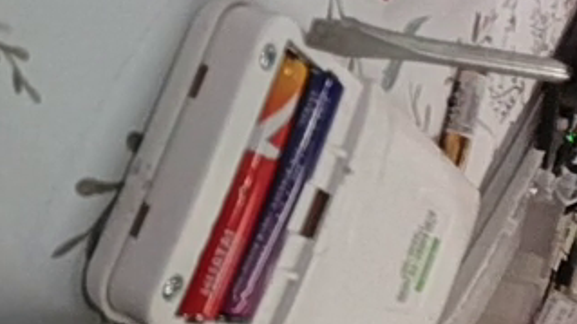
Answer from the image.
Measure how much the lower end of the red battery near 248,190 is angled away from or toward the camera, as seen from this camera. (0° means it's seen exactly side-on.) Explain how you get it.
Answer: Ends: lower 192,320; upper 299,58
Axis, upper to lower (right, down, forward): x=-0.36, y=0.93, z=-0.11
Result: toward by 3°
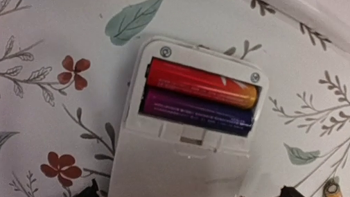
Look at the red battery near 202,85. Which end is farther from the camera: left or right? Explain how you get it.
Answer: Ends: left 148,70; right 256,100
Axis, right to left (right, down, forward): x=-0.96, y=-0.25, z=-0.15
Result: right
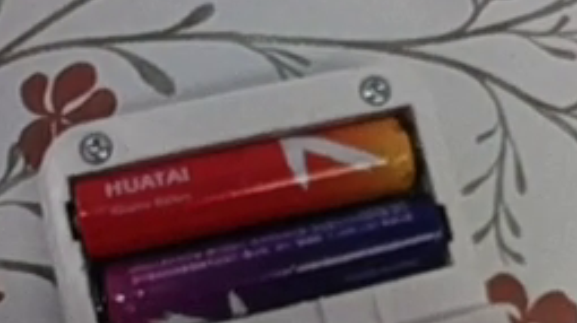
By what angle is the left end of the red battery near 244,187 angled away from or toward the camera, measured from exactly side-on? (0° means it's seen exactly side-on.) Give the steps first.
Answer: Ends: left 74,227; right 415,149
Axis, right to left (right, down, forward): x=-0.97, y=0.21, z=-0.15
Result: toward by 5°
